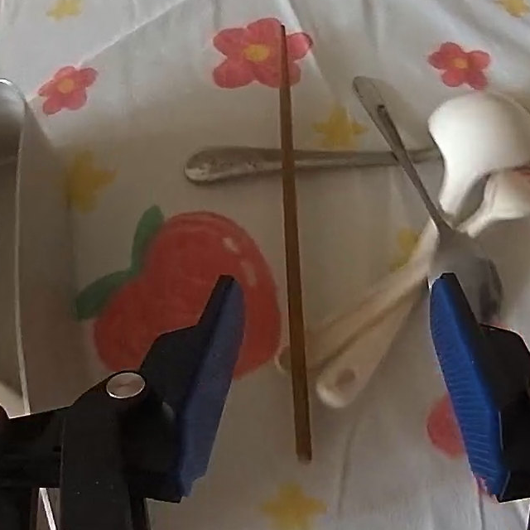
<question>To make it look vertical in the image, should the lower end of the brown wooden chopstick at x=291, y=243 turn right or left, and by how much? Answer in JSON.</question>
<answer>{"turn": "left", "degrees": 3}</answer>
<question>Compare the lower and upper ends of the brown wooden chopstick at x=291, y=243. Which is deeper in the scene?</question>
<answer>upper</answer>
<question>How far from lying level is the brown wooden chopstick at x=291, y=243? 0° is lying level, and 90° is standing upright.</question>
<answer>0 degrees</answer>
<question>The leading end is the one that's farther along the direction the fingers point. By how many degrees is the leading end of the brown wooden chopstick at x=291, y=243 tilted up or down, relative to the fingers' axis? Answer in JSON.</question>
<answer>{"direction": "up", "degrees": 40}</answer>
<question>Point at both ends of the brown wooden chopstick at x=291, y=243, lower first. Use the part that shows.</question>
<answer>x=305, y=461 and x=283, y=24</answer>
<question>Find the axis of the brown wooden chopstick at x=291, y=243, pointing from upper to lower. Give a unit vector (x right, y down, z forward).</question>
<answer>[0.02, 0.92, -0.39]</answer>
